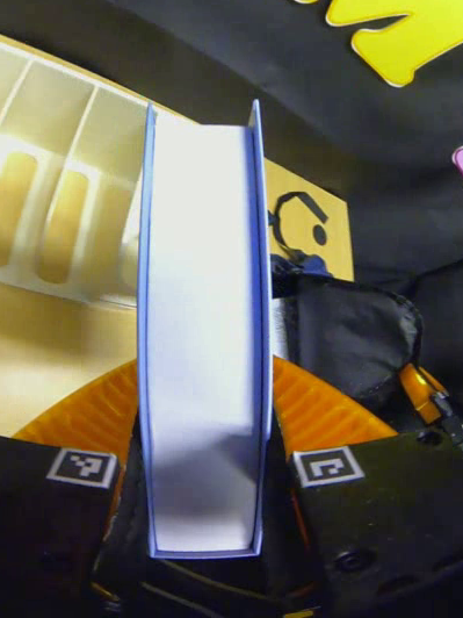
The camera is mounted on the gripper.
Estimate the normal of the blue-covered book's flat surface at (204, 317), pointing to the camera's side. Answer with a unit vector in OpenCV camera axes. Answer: (0.08, 0.01, -1.00)
